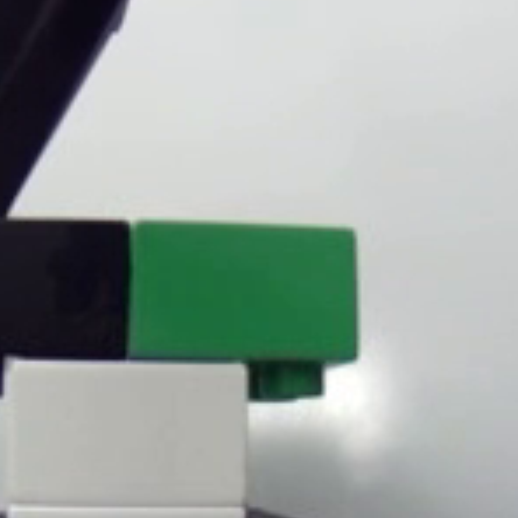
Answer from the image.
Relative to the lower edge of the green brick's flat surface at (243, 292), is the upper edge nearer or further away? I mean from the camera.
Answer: Further away
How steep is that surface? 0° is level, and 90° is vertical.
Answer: 29 degrees
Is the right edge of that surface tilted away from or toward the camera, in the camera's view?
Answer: Away
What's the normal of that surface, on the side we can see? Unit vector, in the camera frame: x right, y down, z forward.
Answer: (0.19, -0.28, -0.94)
